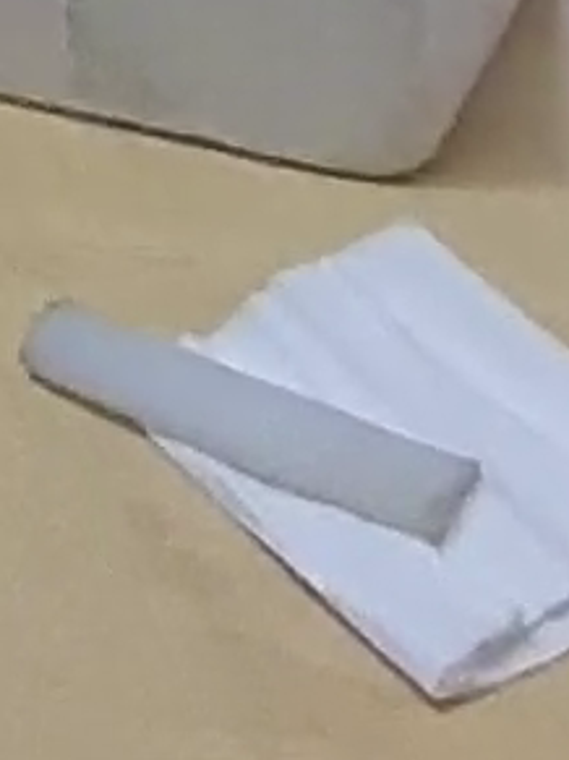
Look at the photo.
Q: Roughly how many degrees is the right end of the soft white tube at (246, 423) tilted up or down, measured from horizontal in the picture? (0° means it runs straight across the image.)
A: down by 22 degrees
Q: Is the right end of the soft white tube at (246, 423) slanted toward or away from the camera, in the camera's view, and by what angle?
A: toward by 24 degrees
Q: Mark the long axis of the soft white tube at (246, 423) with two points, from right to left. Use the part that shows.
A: (467, 505) and (29, 330)
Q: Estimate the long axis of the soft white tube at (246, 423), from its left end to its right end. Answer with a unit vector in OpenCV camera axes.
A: x=0.86, y=0.34, z=-0.38
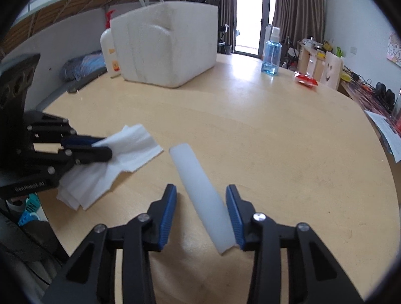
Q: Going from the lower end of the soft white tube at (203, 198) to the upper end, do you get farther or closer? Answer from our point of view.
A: farther
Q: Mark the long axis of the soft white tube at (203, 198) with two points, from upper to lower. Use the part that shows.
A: (177, 145) and (230, 249)
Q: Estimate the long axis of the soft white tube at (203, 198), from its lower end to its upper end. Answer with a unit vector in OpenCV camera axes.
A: x=-0.41, y=-0.69, z=0.60
